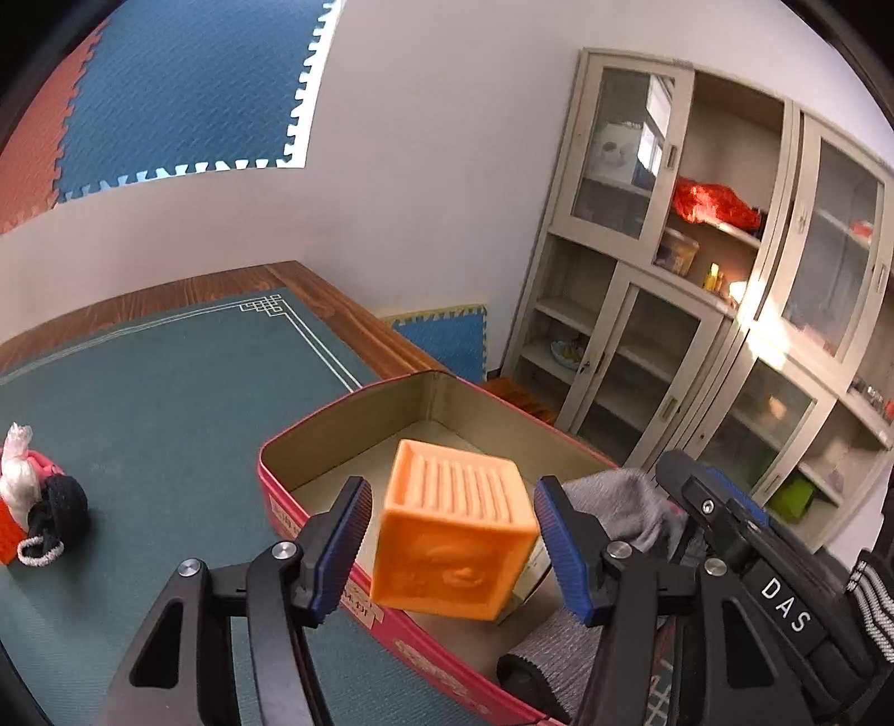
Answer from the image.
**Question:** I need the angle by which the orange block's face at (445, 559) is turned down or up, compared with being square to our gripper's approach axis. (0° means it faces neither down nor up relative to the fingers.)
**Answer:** 1° down

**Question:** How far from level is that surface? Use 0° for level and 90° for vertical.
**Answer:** 73°

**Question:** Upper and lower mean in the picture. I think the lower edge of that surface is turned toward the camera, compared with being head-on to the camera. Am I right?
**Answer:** no

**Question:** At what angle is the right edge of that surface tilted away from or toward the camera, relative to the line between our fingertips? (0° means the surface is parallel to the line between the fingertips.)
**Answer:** 1° away

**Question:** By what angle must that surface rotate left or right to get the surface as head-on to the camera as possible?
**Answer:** turn it 1° left

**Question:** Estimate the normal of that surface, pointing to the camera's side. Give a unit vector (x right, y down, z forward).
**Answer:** x=0.02, y=0.21, z=-0.98

